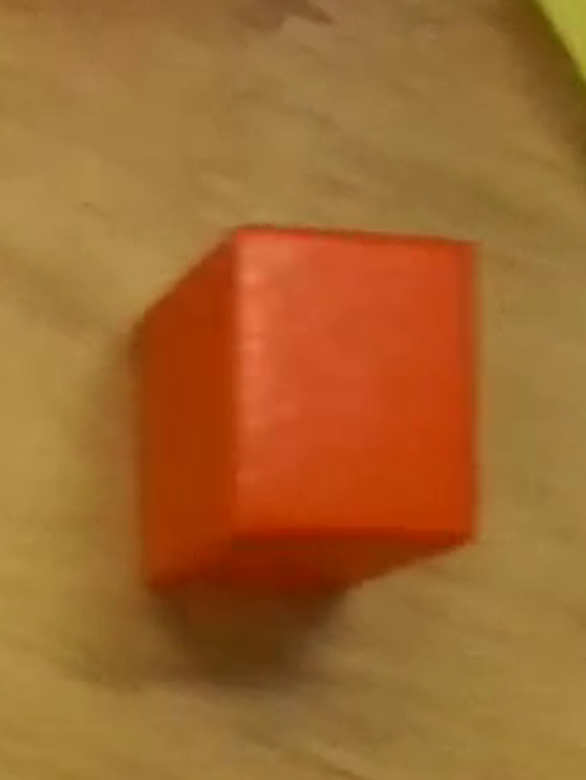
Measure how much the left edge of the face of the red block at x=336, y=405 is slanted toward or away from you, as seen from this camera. toward by 22°
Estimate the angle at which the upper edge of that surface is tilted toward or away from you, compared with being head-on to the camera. away by 14°
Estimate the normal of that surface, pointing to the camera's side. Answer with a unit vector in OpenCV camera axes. (0.35, -0.23, -0.91)
